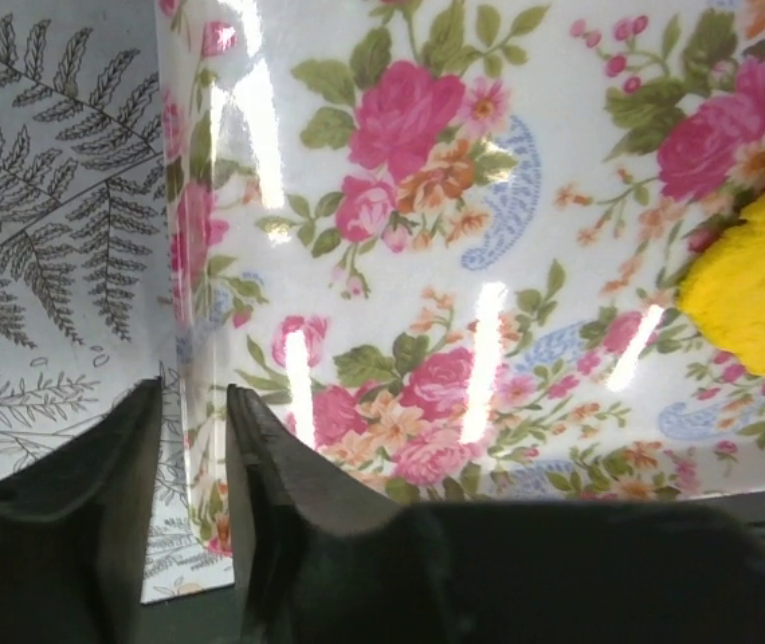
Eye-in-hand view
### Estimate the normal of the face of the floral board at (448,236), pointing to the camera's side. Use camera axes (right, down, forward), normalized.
x=0.36, y=0.58, z=-0.73

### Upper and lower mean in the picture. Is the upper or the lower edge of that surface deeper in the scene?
the lower edge

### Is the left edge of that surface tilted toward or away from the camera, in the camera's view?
toward the camera

